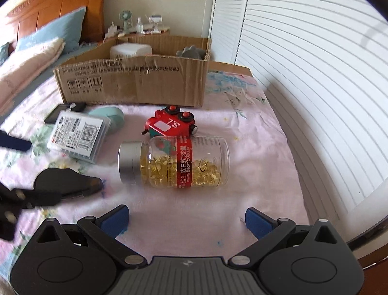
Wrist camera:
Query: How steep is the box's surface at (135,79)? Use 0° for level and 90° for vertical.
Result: 89 degrees
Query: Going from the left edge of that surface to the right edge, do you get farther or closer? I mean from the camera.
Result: closer
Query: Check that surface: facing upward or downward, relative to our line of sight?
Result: down
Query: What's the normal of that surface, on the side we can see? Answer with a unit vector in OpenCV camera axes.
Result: (-0.07, 0.69, -0.72)
